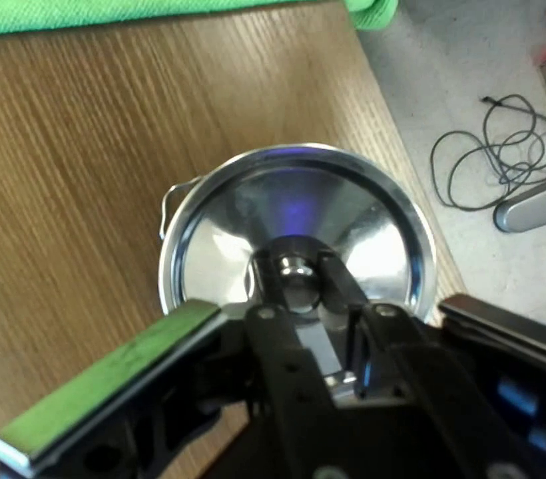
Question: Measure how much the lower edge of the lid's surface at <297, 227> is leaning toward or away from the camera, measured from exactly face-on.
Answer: Away by 7°.

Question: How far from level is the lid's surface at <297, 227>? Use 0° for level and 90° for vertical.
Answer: 6°.

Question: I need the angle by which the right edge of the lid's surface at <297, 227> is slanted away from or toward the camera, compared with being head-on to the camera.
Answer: Away by 6°.

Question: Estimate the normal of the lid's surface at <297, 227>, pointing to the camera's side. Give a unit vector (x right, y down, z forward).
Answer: (0.06, 0.15, -0.99)

